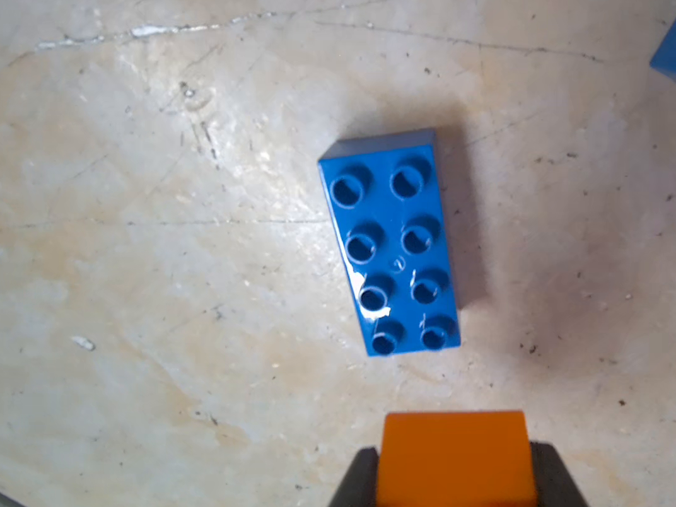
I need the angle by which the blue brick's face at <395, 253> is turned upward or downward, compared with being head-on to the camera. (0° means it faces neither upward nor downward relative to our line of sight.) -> 26° downward
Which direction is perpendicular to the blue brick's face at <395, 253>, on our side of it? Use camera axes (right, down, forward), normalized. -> (-0.19, 0.44, -0.88)
